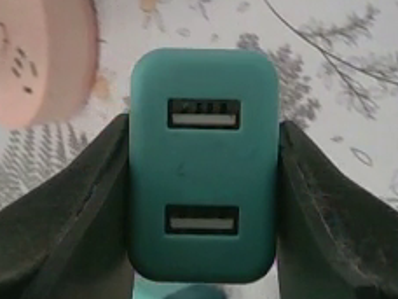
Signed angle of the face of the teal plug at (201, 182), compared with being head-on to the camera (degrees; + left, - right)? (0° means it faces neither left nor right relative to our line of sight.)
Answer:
0
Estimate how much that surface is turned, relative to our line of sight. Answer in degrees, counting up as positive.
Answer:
-11
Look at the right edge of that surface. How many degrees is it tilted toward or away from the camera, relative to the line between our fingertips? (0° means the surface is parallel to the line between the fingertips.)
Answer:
1° away from the camera
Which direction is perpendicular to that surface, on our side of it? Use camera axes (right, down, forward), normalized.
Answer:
(-0.01, 0.15, -0.99)
